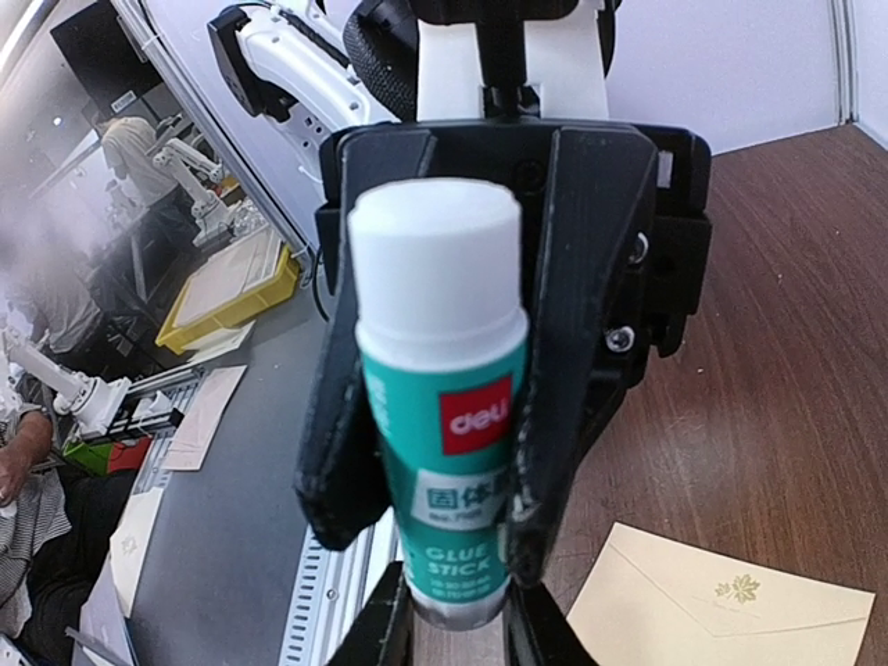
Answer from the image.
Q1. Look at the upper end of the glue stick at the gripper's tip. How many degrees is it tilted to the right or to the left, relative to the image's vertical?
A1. 4 degrees left

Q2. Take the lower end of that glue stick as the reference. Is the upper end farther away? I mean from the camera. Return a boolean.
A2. false

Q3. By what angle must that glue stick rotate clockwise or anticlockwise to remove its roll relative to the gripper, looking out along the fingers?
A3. turn it 2 degrees clockwise

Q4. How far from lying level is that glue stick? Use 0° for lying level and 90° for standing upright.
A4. 62 degrees

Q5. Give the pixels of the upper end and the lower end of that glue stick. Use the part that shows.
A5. (426, 179) and (461, 630)

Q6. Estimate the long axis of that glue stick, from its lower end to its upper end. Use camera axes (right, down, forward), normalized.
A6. (-0.06, -0.90, -0.44)

